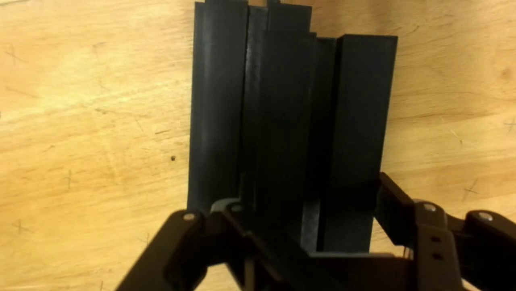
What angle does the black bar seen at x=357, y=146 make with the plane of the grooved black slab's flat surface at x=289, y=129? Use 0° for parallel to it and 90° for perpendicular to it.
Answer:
0°.
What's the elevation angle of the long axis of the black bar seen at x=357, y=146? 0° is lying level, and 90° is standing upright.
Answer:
1°.
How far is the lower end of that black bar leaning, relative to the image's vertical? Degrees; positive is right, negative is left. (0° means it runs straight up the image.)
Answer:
-5
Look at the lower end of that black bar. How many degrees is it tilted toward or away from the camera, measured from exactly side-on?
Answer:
Away by 12°.
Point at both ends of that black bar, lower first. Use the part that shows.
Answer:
x=348, y=255 and x=367, y=34
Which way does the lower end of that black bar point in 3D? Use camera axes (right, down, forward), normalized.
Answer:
x=-0.02, y=0.98, z=0.19
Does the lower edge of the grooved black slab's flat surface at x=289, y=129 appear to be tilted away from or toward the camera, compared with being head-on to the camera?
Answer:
Away.
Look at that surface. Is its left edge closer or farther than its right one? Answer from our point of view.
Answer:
Closer.
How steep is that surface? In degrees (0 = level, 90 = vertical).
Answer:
6°.
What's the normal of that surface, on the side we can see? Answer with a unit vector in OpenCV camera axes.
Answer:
x=0.11, y=0.19, z=-0.97
